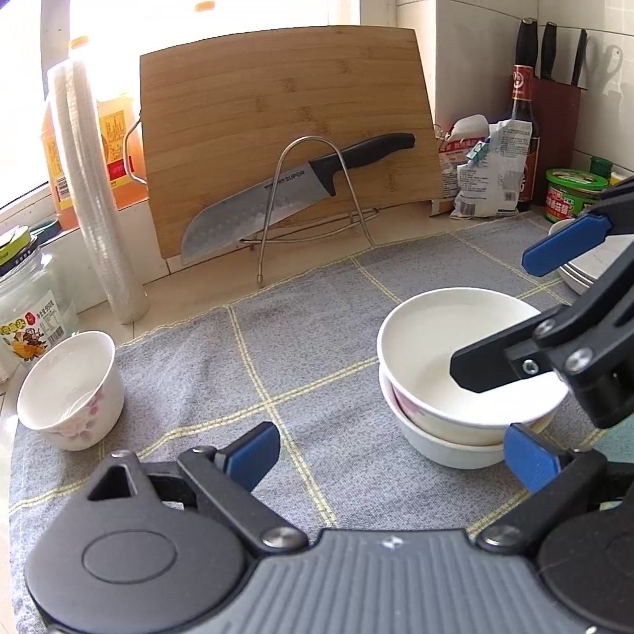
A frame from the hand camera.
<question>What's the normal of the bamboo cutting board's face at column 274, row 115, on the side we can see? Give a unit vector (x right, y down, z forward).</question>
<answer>(0.24, 0.19, -0.95)</answer>
